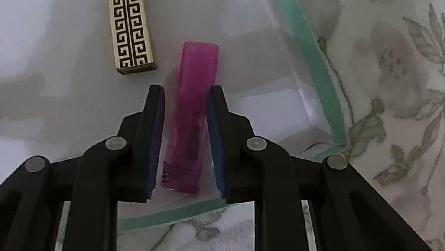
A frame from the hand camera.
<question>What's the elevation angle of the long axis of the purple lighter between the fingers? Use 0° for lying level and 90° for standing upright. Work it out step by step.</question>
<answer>Ends: upper column 200, row 42; lower column 178, row 192
Axis, lower to upper (right, down, forward): x=0.13, y=-0.99, z=-0.04
Up: x=0.12, y=0.03, z=-0.99
Result: 1°</answer>
